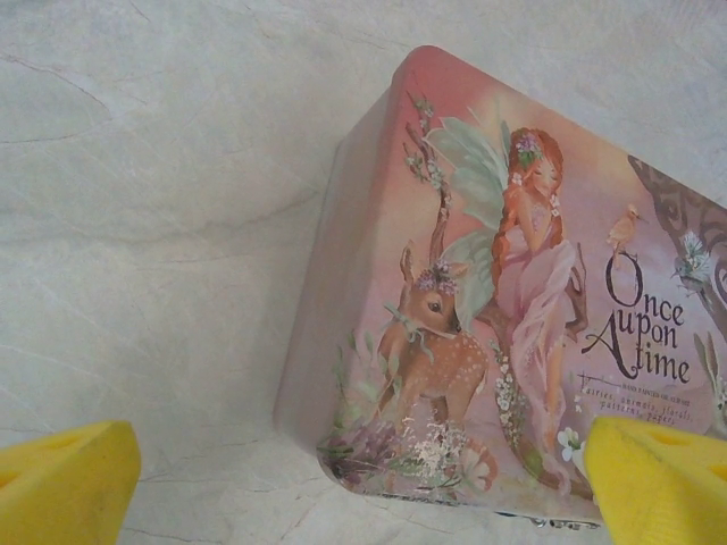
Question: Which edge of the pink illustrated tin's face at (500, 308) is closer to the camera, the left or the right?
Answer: Left.

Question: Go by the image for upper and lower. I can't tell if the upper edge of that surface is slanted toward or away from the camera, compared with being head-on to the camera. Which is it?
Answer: Away.

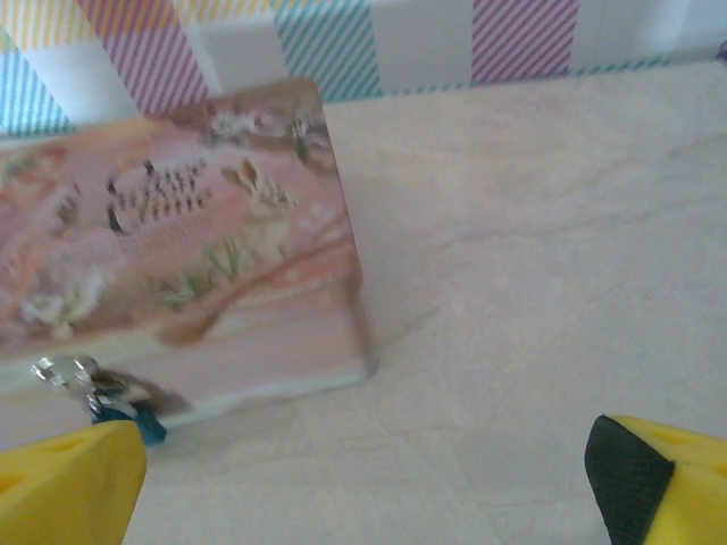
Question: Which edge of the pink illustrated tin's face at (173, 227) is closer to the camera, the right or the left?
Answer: Right.

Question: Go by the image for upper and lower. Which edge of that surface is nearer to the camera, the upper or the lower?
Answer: Lower.

